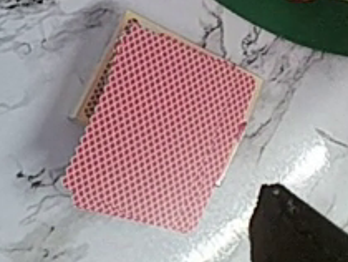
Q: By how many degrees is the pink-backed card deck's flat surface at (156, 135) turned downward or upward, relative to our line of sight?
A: 4 deg downward
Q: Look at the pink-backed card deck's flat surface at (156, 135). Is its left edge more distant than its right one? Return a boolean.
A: false
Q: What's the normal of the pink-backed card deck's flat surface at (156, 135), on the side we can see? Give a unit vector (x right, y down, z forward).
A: x=0.33, y=0.05, z=-0.94
